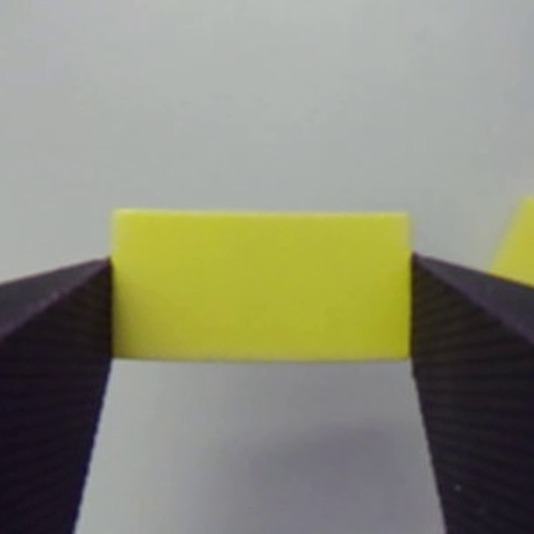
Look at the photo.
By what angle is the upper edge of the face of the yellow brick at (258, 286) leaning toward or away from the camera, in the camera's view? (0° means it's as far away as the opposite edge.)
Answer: toward by 5°
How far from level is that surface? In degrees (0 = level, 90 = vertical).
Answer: 10°
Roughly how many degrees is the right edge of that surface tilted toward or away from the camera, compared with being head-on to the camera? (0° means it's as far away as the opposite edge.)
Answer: 0°
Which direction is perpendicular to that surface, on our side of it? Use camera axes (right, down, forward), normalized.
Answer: [0.01, 0.07, -1.00]
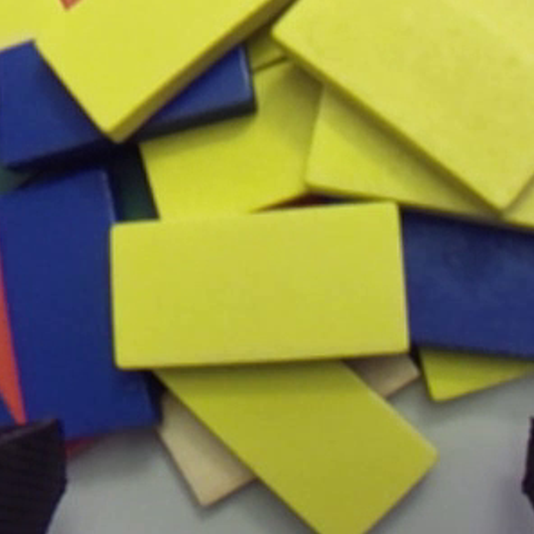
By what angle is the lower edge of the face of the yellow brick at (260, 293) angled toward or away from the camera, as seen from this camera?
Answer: toward by 6°
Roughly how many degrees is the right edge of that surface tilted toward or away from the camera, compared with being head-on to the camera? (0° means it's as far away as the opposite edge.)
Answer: toward by 10°
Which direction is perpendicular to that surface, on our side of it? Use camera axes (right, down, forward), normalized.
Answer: [-0.16, -0.14, -0.98]
